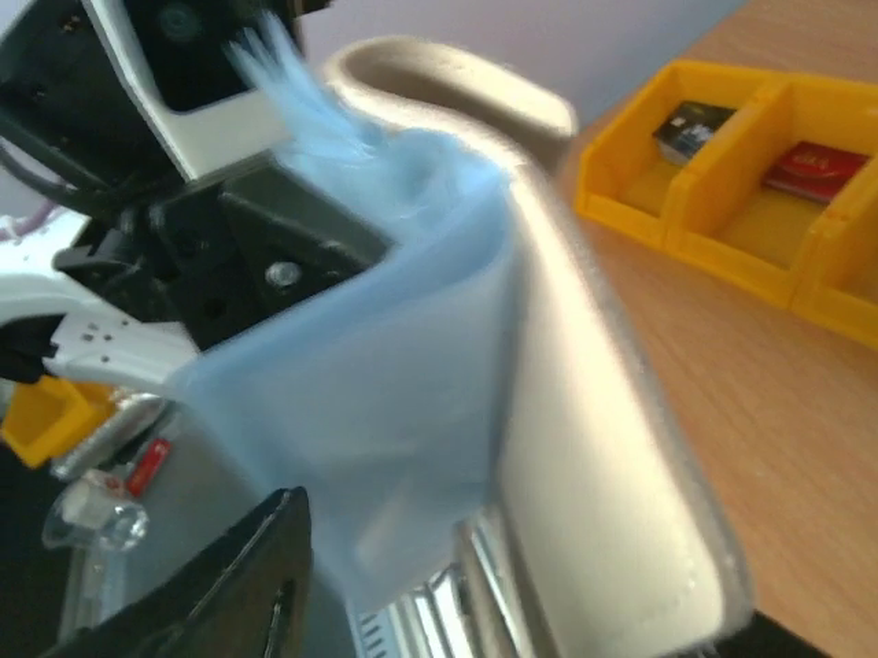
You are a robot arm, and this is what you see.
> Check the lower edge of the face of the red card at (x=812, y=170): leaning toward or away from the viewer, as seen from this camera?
Toward
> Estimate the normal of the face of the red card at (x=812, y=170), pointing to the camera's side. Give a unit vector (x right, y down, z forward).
[-0.52, -0.48, -0.71]
